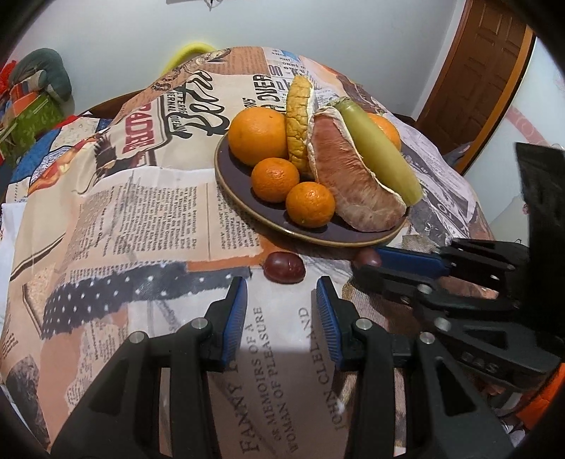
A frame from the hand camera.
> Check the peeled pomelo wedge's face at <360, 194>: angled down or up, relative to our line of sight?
down
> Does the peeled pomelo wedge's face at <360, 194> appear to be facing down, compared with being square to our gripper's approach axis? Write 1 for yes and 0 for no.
1
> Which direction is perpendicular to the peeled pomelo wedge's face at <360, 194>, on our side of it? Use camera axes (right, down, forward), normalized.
[-0.17, 0.44, -0.88]
